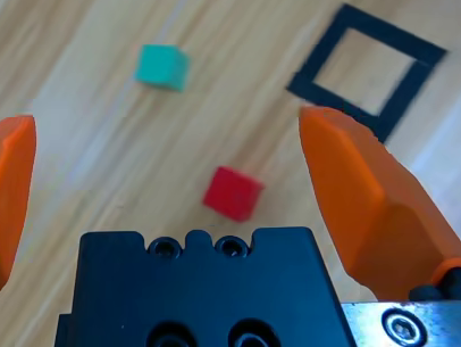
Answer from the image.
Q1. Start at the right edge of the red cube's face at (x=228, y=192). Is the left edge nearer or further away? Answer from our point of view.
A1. Further away.

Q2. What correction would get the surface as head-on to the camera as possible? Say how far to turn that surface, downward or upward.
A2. Turn it 1° down.

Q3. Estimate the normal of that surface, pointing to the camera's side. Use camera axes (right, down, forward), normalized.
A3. [-0.27, -0.05, -0.96]

